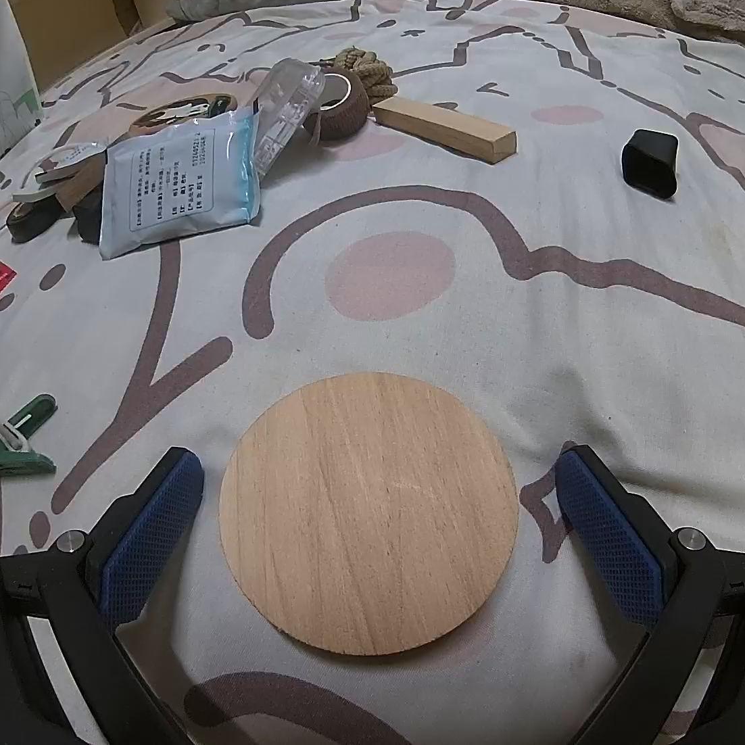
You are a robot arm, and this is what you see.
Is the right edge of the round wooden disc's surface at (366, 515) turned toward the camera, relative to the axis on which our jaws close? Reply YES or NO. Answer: YES
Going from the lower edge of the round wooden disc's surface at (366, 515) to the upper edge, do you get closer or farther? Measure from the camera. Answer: Farther.
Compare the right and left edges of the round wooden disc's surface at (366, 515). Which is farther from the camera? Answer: The left edge.
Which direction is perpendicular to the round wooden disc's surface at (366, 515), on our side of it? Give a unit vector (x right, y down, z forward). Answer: [-0.16, -0.51, -0.85]
